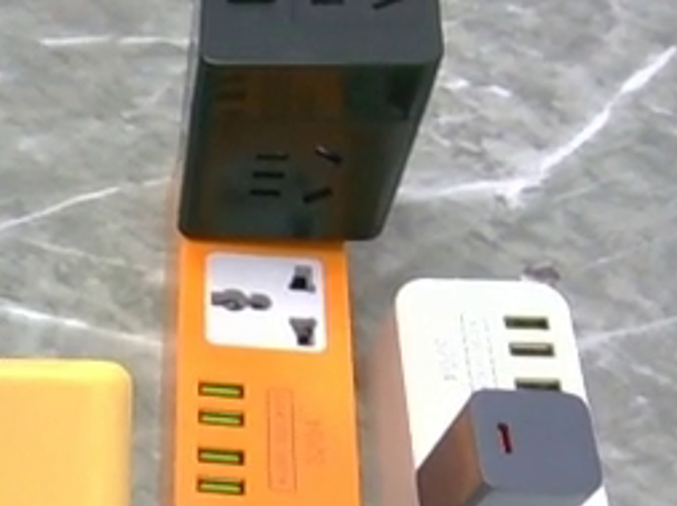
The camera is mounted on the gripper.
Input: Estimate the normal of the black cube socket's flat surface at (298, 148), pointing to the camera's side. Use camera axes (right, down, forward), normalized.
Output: [0.08, 0.73, -0.68]
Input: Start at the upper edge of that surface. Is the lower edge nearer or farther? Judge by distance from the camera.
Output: farther
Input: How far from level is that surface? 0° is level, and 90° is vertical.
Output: 89 deg
